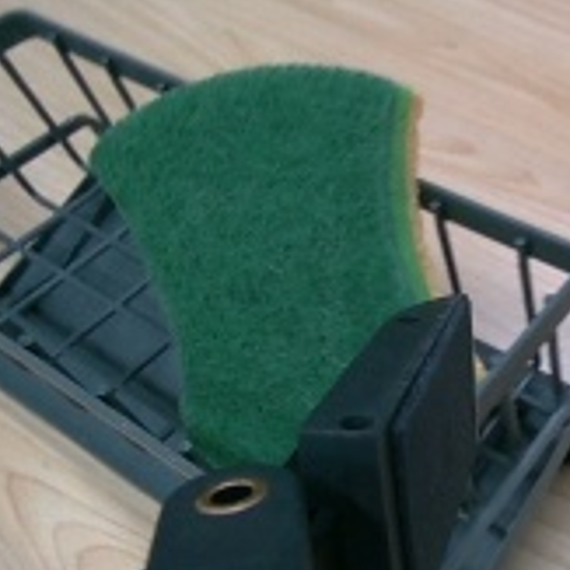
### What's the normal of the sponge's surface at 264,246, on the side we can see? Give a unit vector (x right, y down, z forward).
[-0.45, 0.07, -0.89]

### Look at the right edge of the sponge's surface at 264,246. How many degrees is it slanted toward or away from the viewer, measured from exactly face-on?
toward the viewer by 28 deg

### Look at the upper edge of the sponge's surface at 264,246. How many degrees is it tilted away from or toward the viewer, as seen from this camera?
toward the viewer by 2 deg

